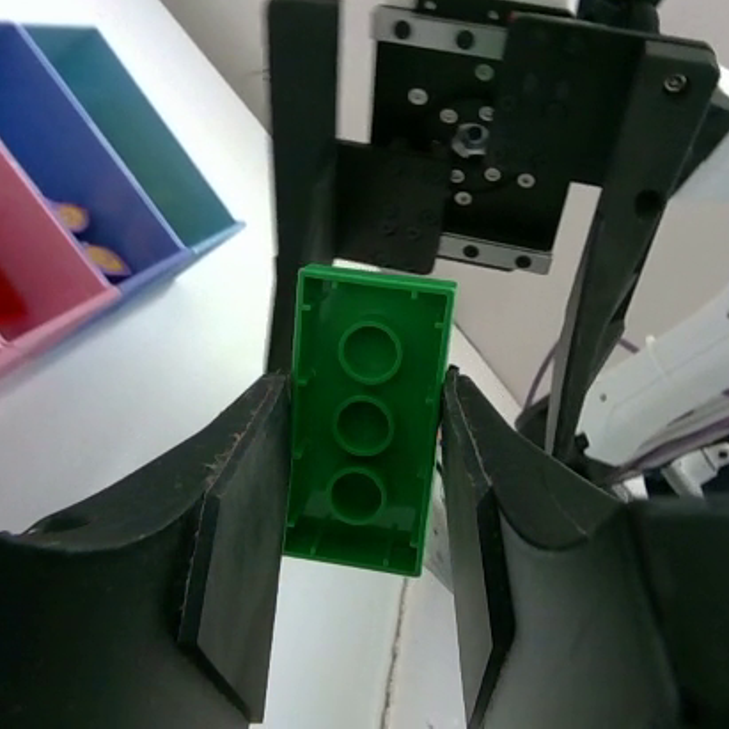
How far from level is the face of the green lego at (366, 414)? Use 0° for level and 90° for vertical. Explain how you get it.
Normal (right, down, forward): x=-0.16, y=0.27, z=-0.95
Up: x=0.76, y=-0.46, z=-0.46
Result: 79 deg

